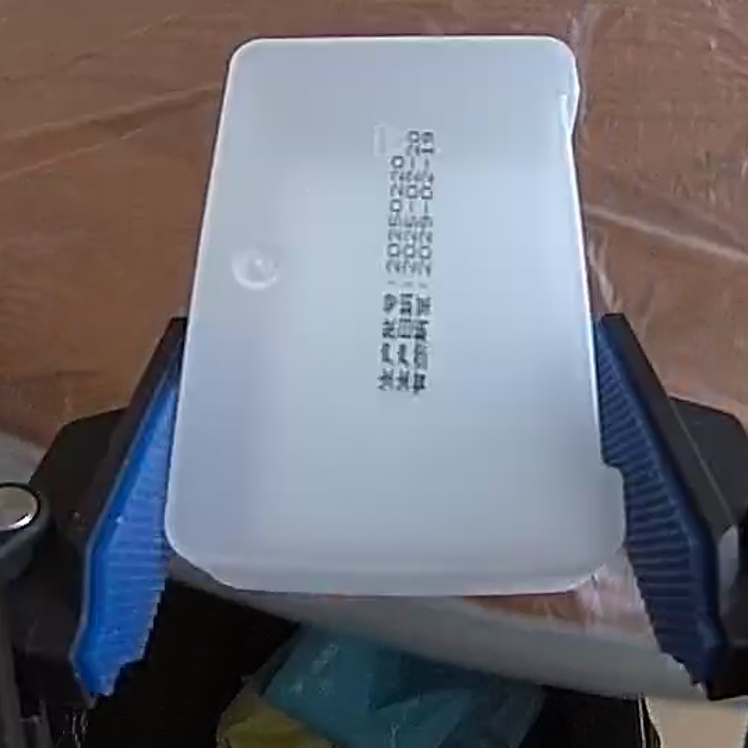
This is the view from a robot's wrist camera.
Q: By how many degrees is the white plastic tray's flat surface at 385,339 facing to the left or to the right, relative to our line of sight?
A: Left by 3°
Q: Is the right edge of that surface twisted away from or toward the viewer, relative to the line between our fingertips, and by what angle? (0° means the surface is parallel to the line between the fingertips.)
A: Toward by 2°
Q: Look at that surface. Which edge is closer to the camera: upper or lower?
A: Lower
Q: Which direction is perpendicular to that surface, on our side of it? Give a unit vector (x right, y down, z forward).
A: (-0.06, -0.32, -0.95)
